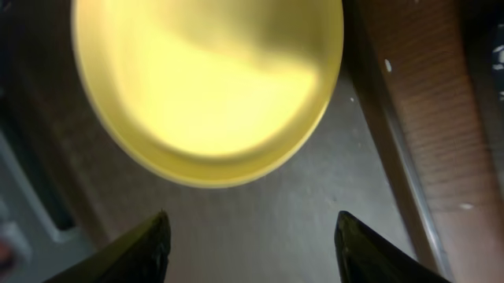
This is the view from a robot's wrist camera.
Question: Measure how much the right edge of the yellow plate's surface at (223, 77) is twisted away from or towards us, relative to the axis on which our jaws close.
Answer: 18 degrees towards

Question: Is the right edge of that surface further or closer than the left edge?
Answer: closer

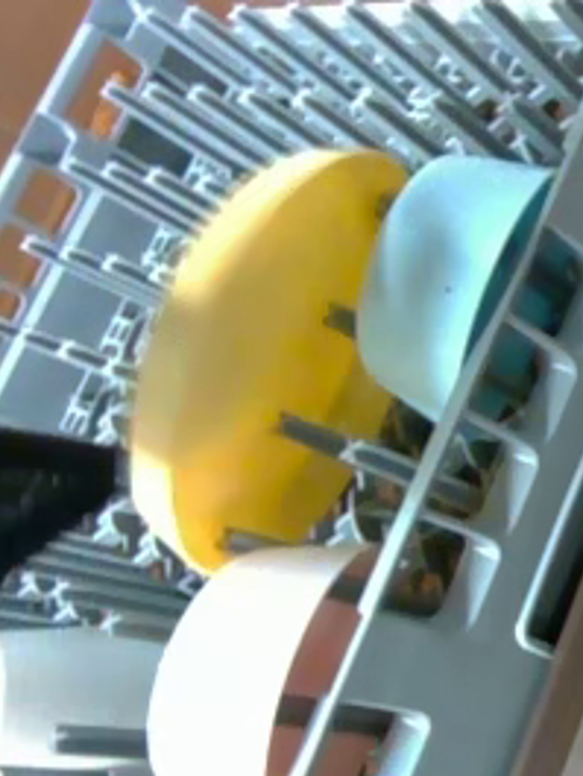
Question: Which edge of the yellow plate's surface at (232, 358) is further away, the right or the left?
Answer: right

